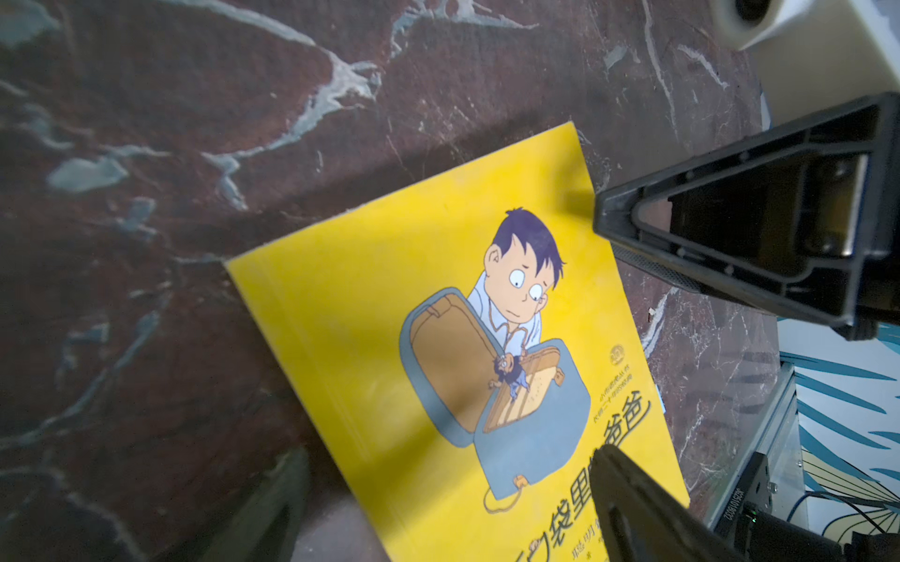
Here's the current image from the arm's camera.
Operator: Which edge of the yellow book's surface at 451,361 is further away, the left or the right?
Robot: The right edge.
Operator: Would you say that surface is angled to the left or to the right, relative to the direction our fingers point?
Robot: To the right.
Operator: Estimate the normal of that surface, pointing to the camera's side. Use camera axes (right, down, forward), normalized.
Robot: (0.51, 0.01, -0.86)
